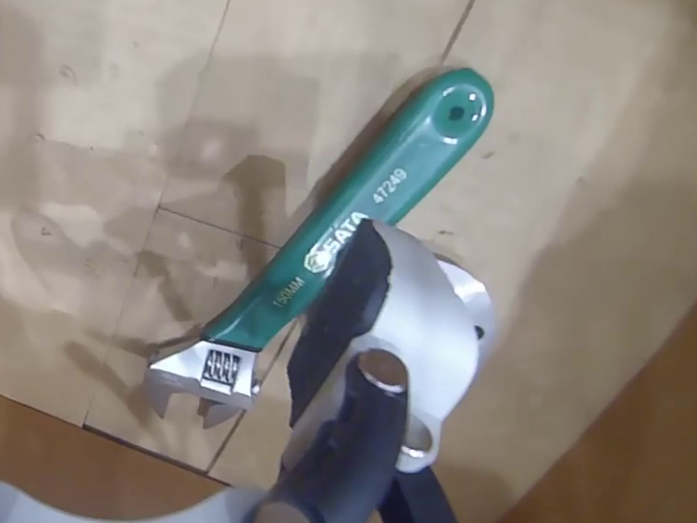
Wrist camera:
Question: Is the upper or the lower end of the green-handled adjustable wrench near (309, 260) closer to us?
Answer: Upper.

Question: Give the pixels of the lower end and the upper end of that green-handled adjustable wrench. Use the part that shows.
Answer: (164, 420) and (474, 71)

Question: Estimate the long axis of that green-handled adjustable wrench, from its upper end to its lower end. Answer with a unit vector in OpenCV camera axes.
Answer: [-0.64, 0.73, 0.25]

